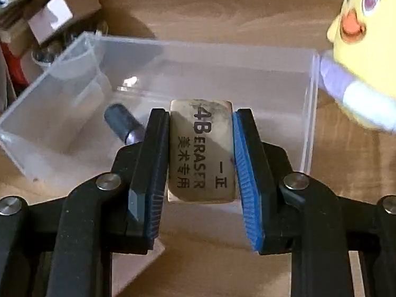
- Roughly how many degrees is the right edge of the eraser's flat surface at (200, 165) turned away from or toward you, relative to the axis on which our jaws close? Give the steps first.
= Normal (right, down, forward): (-0.02, -0.21, -0.98)
Line between the fingertips: (1.00, 0.00, 0.01)
Result: toward by 2 degrees
